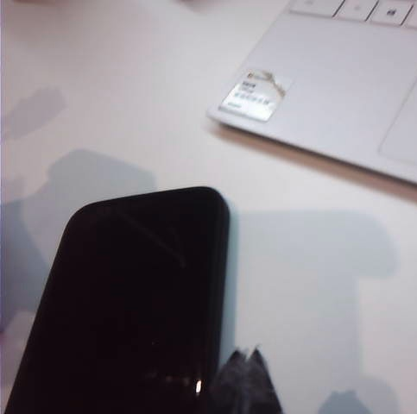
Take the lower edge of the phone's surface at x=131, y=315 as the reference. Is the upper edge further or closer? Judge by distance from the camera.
Further.
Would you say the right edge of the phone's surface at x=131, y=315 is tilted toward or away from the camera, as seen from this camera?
Toward.
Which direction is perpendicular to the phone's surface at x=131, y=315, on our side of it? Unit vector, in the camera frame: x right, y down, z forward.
x=-0.42, y=-0.49, z=-0.77
